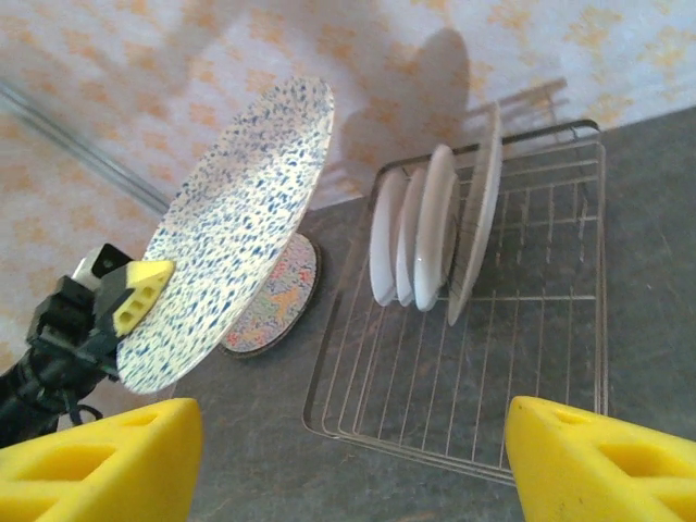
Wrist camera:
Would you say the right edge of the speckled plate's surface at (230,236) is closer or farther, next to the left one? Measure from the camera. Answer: Closer.
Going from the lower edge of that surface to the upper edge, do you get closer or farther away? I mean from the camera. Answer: Farther away.
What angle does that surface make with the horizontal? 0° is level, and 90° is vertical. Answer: 10 degrees.
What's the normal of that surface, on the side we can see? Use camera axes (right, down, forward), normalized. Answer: x=-0.68, y=-0.45, z=-0.58
